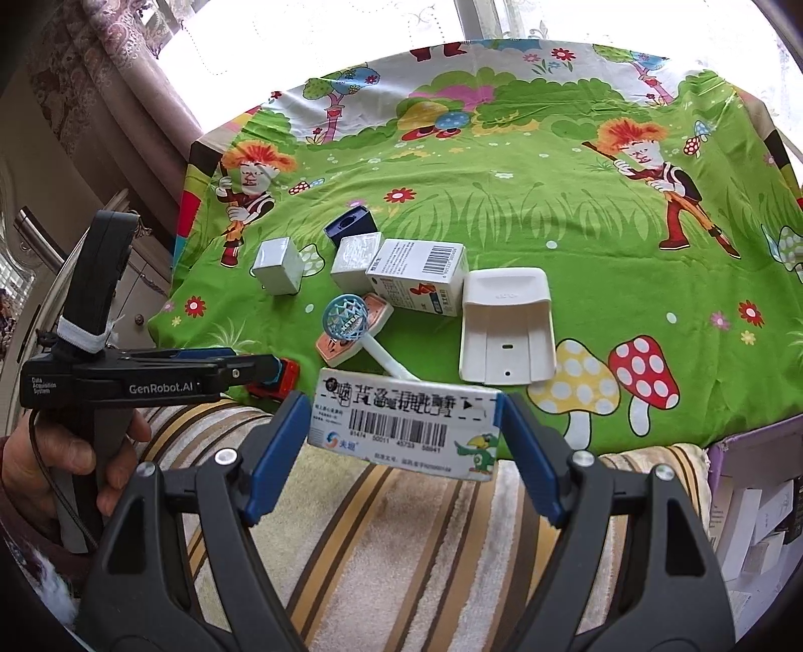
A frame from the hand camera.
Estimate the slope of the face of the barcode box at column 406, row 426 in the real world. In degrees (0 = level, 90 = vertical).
13°

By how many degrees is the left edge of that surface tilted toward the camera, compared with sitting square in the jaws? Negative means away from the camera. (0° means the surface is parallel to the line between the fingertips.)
-17

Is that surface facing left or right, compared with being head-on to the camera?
Left

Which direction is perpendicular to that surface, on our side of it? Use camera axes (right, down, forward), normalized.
[-0.30, -0.31, -0.90]

